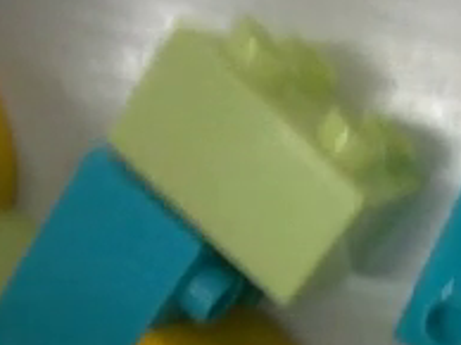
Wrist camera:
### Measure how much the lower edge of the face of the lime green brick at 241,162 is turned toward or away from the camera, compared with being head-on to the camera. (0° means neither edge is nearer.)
2° away

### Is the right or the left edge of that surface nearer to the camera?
right

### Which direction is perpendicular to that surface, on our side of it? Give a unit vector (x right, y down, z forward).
(-0.38, 0.04, -0.93)

